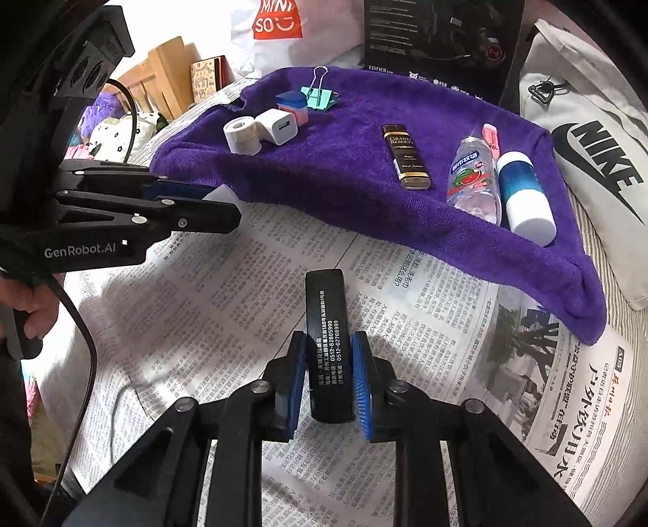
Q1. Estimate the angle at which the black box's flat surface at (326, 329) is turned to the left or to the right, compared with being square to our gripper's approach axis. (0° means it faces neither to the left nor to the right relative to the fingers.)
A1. left by 4°

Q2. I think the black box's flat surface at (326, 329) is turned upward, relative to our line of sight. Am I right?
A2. yes

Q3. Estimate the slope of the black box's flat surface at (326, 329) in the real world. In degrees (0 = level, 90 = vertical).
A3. 1°

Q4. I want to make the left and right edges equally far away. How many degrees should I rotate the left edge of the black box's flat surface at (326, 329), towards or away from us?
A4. turn it towards us by 4°

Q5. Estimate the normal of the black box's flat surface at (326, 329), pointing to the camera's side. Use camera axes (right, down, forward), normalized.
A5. (-0.07, -0.49, -0.87)

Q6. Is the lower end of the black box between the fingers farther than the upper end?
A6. no

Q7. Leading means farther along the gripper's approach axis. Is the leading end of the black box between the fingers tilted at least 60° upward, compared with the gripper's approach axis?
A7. no

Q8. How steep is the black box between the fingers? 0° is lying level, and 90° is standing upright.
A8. 1°

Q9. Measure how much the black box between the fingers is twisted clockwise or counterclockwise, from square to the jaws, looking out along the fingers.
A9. CCW by 4°

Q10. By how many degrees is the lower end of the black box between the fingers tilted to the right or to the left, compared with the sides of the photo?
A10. right by 3°

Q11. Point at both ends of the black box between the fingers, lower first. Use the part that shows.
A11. (332, 423) and (324, 269)

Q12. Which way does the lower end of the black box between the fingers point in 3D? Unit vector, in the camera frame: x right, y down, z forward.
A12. (0.05, 0.88, -0.47)

